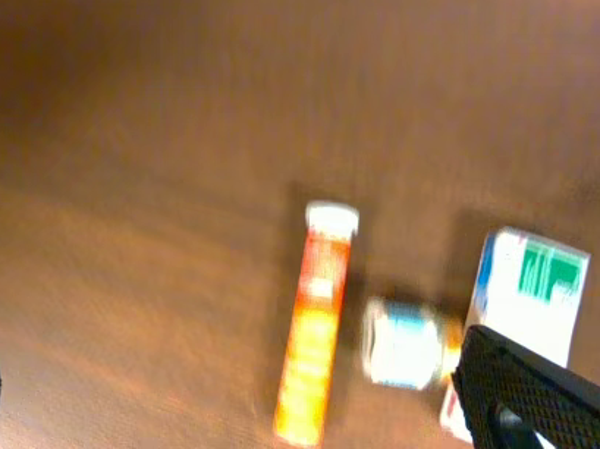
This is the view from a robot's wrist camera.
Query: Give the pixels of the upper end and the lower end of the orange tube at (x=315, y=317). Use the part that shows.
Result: (x=333, y=203) and (x=294, y=444)
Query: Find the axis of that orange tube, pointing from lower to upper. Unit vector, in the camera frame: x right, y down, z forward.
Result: x=0.17, y=-0.97, z=0.17
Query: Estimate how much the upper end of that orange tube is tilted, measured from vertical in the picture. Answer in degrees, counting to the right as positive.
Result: 9
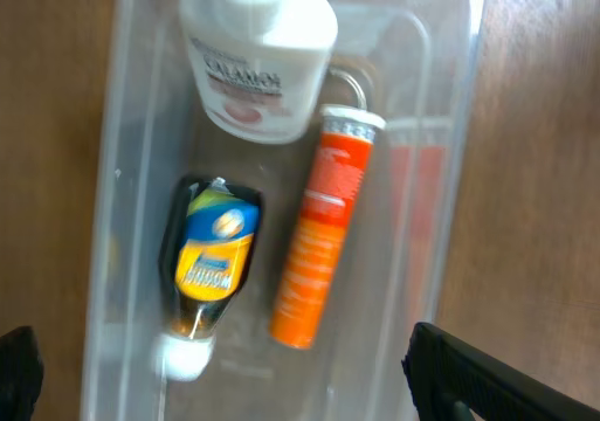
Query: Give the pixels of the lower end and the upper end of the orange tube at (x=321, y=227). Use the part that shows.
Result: (x=284, y=344) and (x=358, y=108)
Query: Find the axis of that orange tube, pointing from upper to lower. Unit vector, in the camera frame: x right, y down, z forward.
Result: x=-0.29, y=0.96, z=0.06
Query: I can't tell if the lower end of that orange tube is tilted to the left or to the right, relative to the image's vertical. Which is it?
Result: to the left
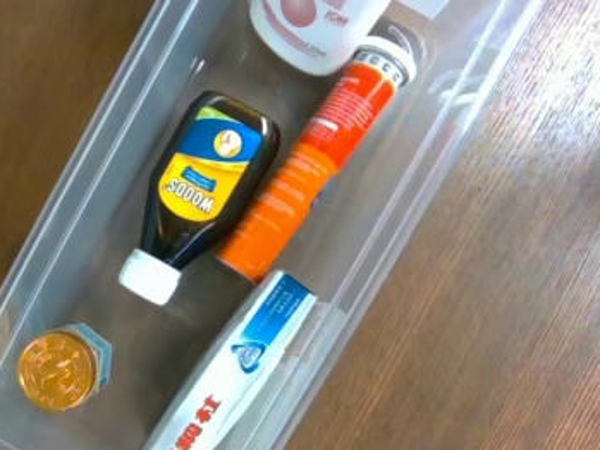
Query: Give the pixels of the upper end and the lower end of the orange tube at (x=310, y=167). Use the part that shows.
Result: (x=398, y=46) and (x=235, y=270)
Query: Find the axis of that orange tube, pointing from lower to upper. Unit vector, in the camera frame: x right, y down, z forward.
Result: x=0.56, y=-0.80, z=0.21
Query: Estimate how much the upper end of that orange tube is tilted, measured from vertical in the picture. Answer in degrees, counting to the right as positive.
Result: 36
